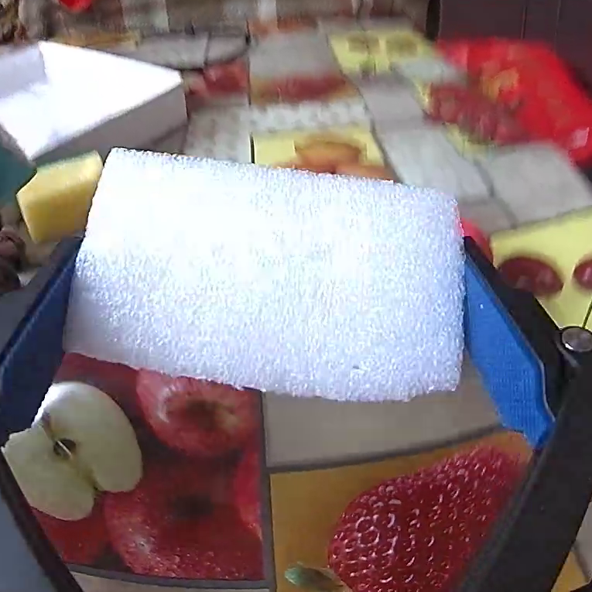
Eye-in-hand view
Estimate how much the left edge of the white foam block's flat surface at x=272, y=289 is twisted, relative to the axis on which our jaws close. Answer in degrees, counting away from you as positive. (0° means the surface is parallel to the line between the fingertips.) 0
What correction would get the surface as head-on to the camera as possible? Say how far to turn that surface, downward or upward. turn it down by 12°
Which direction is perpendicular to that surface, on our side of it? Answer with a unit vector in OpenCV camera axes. x=0.06, y=-0.19, z=-0.98
